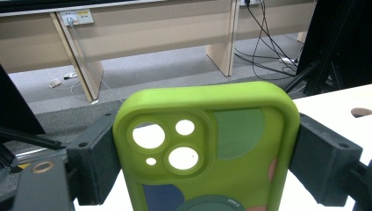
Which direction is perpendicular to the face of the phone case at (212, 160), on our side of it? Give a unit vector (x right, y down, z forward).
(0.02, 0.31, -0.95)
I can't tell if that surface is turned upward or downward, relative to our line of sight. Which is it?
Down.
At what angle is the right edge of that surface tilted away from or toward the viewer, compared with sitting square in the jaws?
1 degree away.
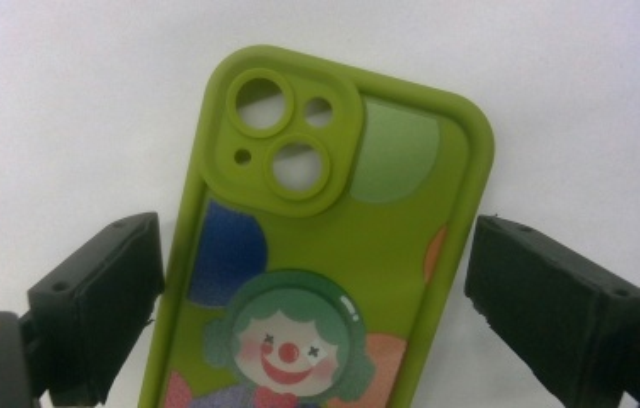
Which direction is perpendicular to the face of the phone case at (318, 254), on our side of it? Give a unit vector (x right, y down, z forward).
(0.06, 0.14, -0.99)
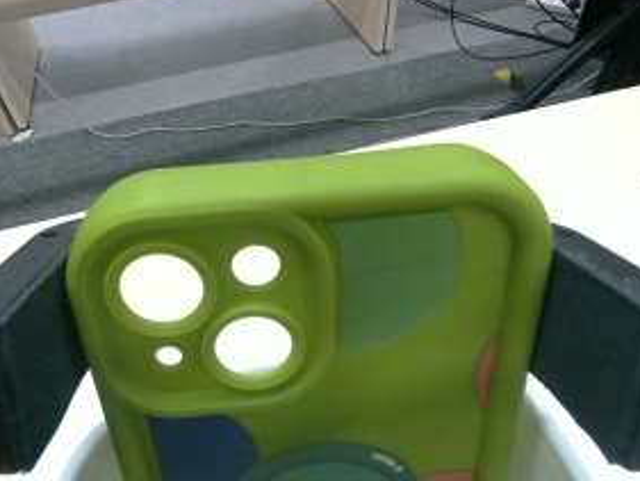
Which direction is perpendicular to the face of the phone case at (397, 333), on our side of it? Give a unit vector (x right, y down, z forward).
(0.20, 0.45, -0.87)
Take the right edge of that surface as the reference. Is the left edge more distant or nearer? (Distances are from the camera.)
Nearer.
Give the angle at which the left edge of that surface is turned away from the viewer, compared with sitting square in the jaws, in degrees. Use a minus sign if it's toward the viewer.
-6
